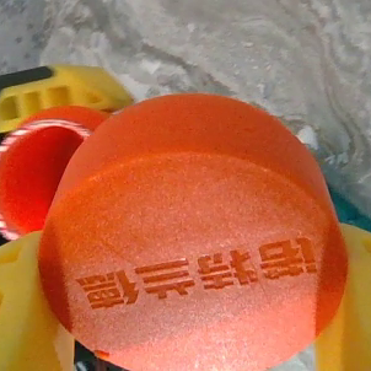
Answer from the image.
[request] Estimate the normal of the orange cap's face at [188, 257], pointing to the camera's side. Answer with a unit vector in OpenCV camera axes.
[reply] [-0.01, 0.59, -0.81]
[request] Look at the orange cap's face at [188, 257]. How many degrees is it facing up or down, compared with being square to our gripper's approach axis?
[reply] up by 2°
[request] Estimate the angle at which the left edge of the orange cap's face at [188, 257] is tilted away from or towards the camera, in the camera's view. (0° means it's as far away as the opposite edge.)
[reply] 0°
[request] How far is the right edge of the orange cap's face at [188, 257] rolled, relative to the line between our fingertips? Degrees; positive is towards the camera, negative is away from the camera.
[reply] 1
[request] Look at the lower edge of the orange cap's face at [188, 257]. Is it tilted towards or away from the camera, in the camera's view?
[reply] away
